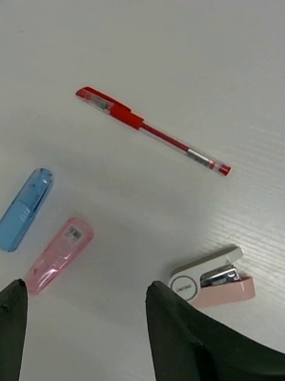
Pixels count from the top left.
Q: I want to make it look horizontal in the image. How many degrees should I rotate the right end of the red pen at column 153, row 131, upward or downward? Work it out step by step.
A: Ends: right column 228, row 174; left column 78, row 89
Result: turn it upward by 30 degrees
